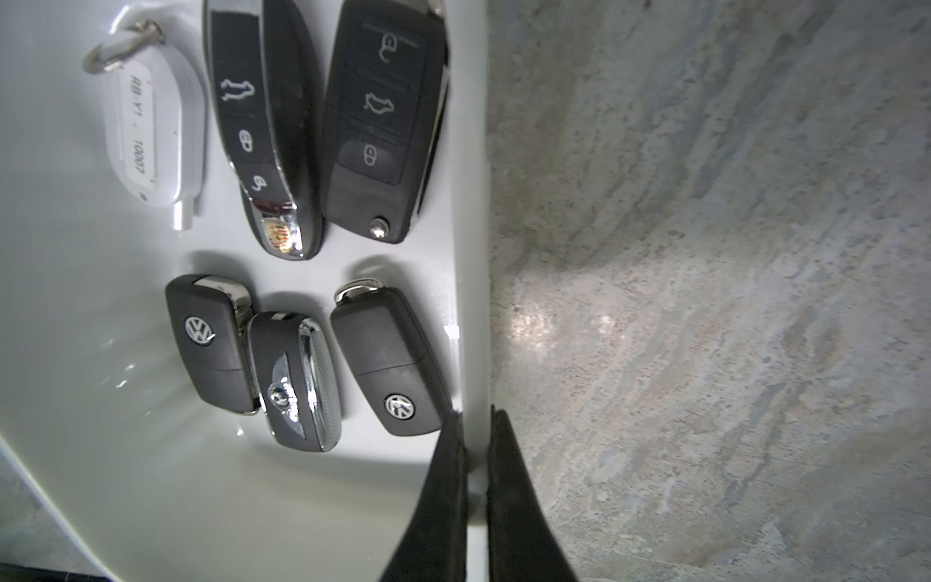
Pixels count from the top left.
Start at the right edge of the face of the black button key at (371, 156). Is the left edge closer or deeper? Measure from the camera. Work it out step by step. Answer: Normal (right, down, forward): (-0.07, 0.39, -0.92)
Result: deeper
